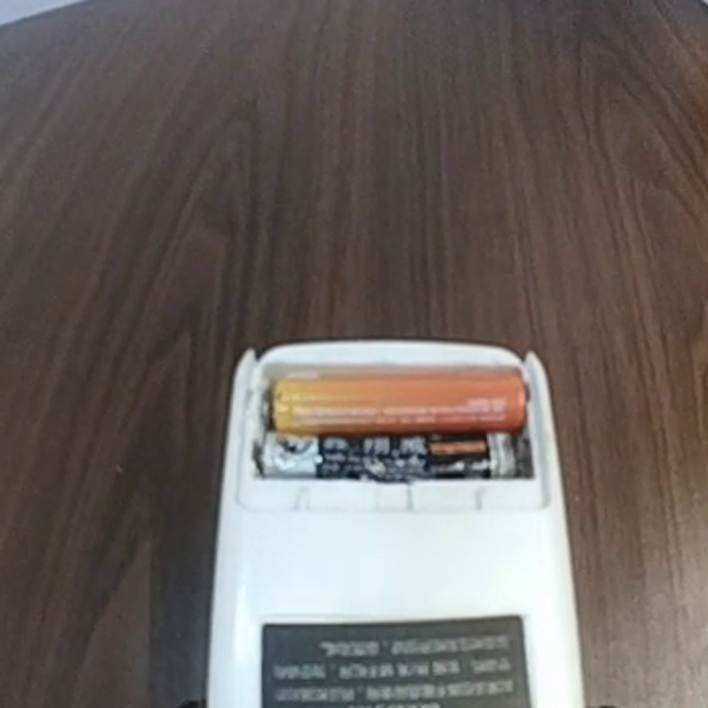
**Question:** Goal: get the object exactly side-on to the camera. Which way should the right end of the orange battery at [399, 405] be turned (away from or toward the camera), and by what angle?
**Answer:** 0 deg.

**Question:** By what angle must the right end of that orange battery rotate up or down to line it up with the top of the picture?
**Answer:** Turn it 1 deg down.

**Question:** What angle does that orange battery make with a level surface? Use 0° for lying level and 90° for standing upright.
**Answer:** 6 deg.

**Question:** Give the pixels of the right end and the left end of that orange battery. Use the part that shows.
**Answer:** [526, 403] and [272, 406]

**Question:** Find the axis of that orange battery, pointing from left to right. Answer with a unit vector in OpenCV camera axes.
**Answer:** [1.00, -0.01, -0.06]

